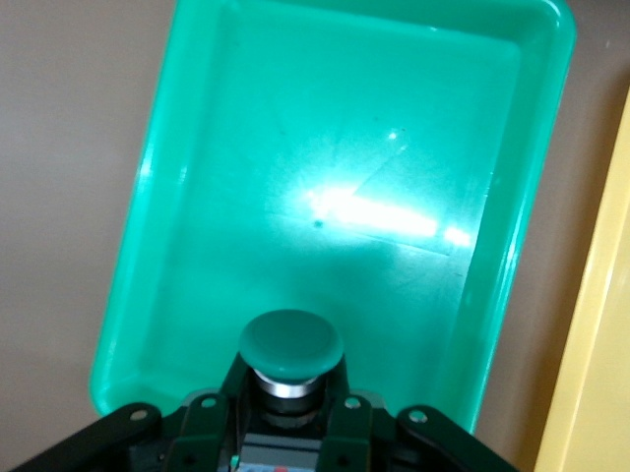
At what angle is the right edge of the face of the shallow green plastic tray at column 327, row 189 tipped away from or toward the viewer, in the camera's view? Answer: Toward the viewer by 5 deg.
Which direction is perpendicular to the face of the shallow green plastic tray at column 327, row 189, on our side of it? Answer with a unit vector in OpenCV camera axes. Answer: x=-0.13, y=0.00, z=-0.99
